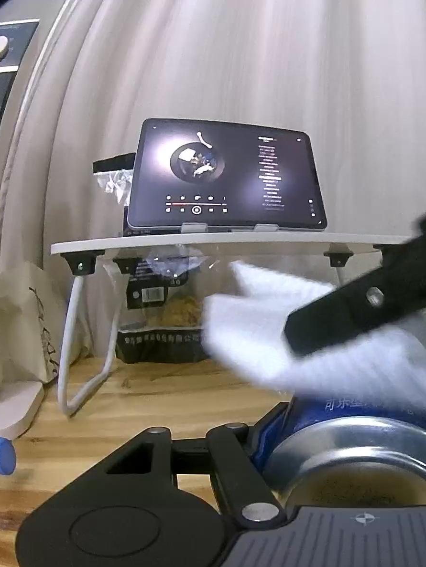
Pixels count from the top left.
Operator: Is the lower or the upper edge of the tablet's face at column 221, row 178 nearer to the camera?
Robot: Lower.
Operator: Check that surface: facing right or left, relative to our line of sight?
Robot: Right.
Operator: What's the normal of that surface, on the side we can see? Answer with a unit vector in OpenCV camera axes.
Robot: [0.14, -0.39, -0.91]
